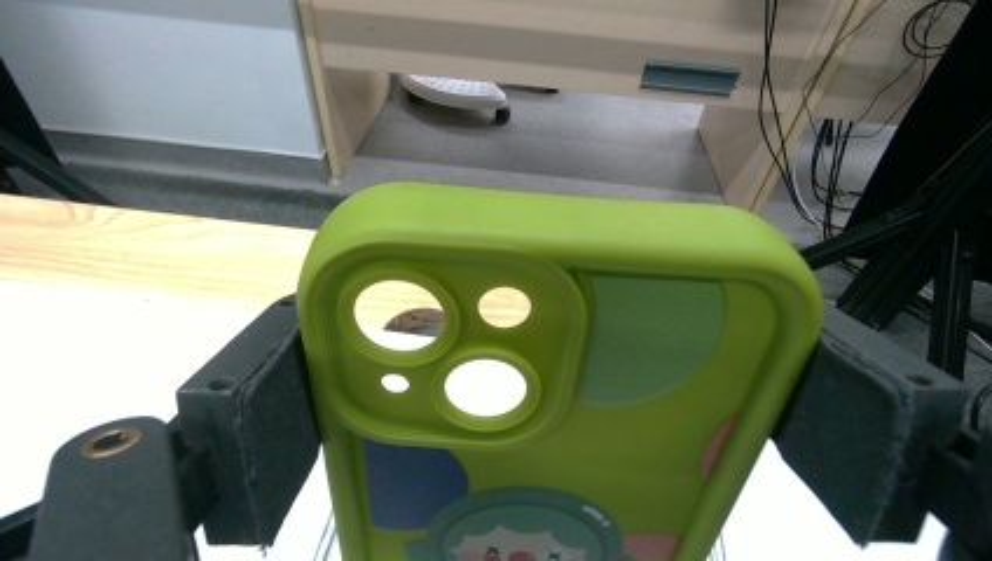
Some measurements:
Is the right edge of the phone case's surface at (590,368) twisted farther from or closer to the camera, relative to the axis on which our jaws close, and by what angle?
1 deg closer.
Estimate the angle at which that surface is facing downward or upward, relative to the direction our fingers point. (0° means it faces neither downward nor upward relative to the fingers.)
10 deg down.
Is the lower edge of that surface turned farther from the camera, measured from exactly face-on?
Yes.
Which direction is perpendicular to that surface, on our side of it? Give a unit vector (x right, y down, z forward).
x=-0.01, y=0.47, z=-0.88
